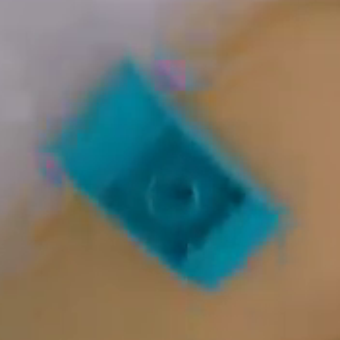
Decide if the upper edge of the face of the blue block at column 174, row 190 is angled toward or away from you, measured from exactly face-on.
Toward
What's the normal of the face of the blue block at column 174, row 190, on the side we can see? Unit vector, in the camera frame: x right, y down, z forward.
(-0.07, 0.29, -0.96)
